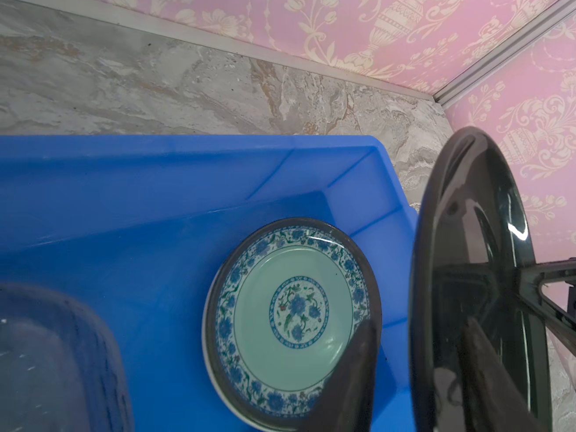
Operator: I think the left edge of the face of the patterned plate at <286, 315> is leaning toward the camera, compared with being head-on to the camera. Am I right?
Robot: yes
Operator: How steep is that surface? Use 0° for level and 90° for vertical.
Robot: 1°
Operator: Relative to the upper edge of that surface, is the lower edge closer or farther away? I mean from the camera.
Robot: closer
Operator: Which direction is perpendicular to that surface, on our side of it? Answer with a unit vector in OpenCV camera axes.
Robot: (0.45, -0.37, -0.81)
